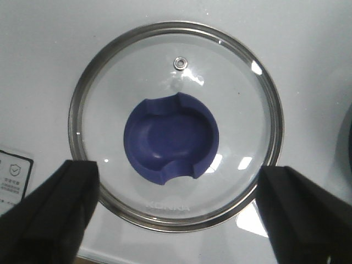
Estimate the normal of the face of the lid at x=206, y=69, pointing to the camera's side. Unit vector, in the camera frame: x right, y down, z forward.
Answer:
[-0.03, 0.12, -0.99]
